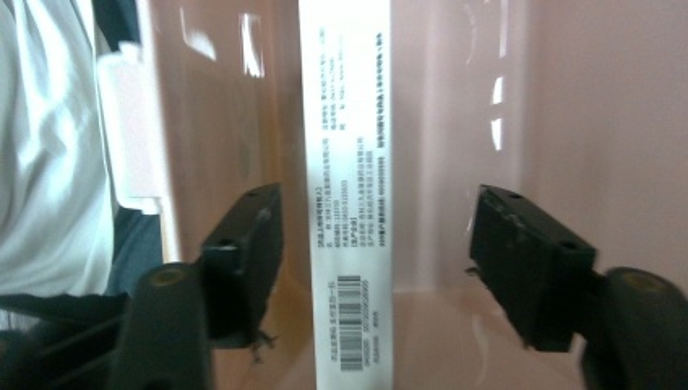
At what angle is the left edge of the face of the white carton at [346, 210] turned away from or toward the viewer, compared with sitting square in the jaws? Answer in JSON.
{"direction": "none", "degrees": 0}

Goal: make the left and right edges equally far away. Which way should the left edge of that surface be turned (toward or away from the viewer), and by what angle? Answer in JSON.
{"turn": "none", "degrees": 0}

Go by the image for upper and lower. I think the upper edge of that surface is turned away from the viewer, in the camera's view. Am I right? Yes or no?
no

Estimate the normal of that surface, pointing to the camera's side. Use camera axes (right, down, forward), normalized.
(0.00, 0.17, -0.99)

